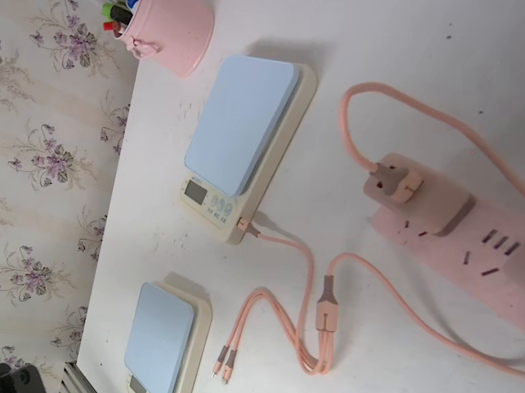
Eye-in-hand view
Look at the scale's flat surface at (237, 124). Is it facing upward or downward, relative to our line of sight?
Upward.
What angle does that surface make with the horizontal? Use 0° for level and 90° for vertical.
1°.
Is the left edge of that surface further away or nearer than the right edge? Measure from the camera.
Further away.
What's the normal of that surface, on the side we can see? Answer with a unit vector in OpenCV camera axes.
(-0.65, -0.28, -0.70)
